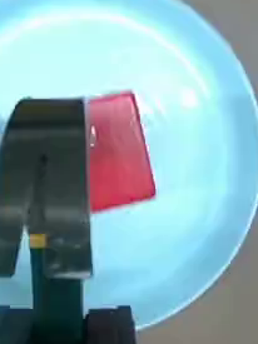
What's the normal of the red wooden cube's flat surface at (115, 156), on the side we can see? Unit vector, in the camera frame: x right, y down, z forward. [0.21, 0.09, -0.97]
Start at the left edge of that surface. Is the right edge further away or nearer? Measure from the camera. further away
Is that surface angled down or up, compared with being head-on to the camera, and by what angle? down by 4°
